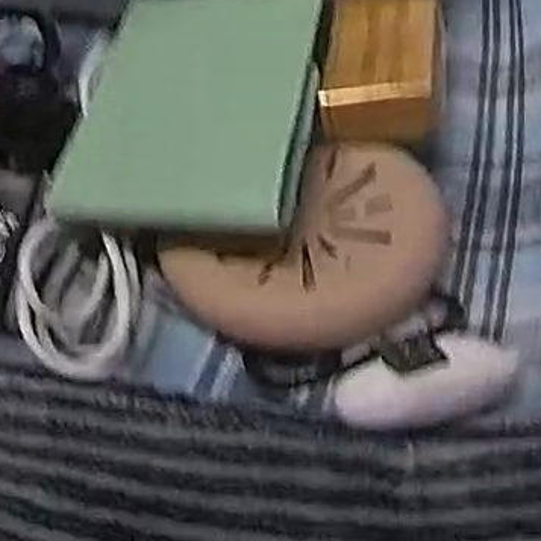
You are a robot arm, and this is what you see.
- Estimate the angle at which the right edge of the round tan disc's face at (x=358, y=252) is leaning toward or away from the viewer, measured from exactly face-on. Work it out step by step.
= Normal (right, down, forward): x=-0.08, y=-0.52, z=-0.85
Result: Toward by 2°
